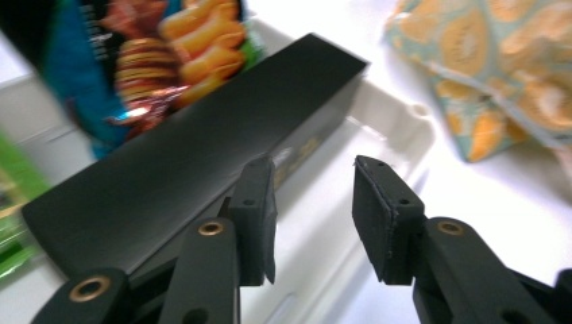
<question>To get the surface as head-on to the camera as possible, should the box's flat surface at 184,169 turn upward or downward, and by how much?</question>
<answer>Turn it down by 33 degrees</answer>
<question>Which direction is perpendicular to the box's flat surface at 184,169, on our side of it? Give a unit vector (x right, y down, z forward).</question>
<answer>(0.15, -0.56, -0.81)</answer>
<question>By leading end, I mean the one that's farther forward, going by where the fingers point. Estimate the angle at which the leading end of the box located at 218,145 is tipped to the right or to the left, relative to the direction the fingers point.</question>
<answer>Right by 44 degrees</answer>
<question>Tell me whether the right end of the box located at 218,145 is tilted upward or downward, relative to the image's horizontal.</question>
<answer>Up</answer>
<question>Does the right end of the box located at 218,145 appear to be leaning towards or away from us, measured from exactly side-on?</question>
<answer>Away</answer>
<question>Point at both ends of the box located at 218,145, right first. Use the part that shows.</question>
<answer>358,51 and 50,257</answer>
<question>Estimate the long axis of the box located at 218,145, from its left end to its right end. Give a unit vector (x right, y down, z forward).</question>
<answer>(0.65, -0.55, 0.53)</answer>
